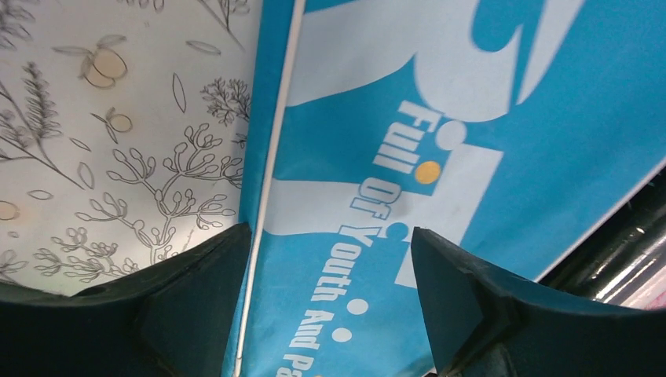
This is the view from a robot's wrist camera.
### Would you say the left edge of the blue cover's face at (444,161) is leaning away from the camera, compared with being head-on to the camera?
nope

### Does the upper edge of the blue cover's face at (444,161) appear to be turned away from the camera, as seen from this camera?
nope

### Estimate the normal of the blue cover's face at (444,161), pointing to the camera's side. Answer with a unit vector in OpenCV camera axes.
x=0.13, y=0.51, z=-0.85

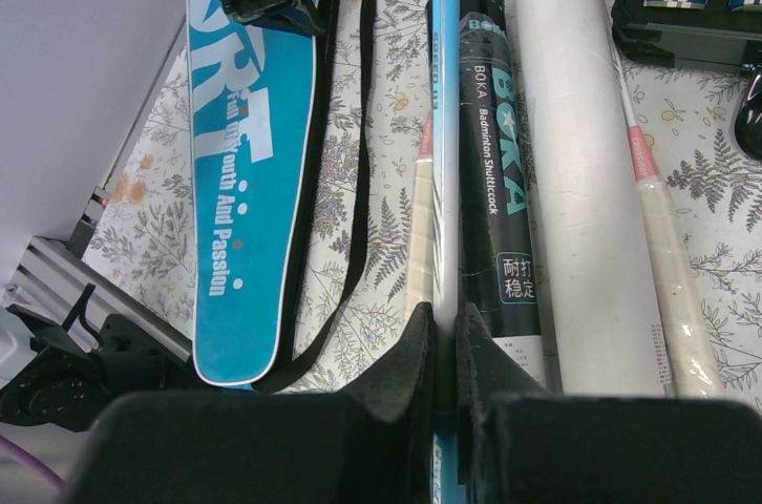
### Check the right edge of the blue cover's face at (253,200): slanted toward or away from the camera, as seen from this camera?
toward

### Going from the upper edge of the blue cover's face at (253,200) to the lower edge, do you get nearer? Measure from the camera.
yep

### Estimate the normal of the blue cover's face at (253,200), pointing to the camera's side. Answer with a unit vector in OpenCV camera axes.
x=-0.48, y=-0.21, z=-0.85

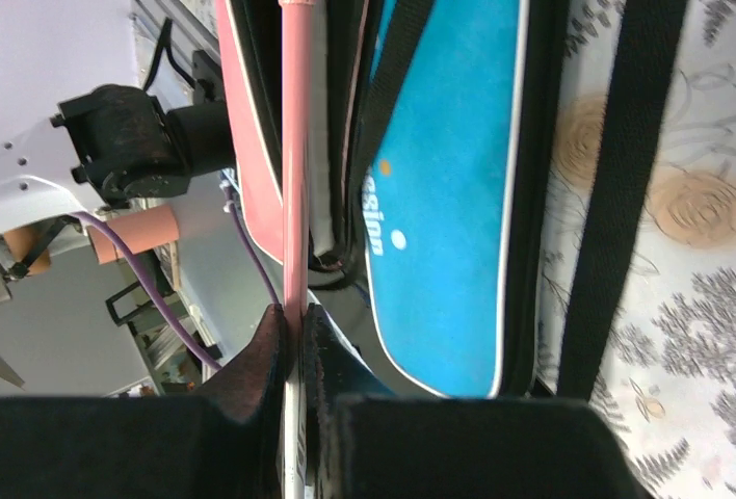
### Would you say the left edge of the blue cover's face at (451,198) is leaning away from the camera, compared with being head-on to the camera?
yep

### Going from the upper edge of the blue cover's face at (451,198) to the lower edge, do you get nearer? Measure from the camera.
nope

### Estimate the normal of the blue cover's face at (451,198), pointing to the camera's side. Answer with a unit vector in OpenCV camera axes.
x=-0.71, y=0.31, z=-0.63

